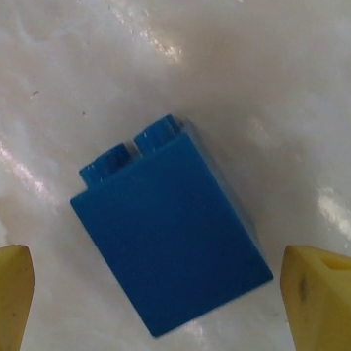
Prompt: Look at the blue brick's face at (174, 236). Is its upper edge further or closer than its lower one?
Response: Closer.

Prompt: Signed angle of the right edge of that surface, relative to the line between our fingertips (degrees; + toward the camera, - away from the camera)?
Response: 7

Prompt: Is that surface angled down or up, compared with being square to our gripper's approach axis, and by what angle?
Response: Up by 21 degrees.

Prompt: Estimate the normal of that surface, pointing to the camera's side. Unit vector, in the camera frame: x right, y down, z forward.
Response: (-0.07, 0.22, -0.97)

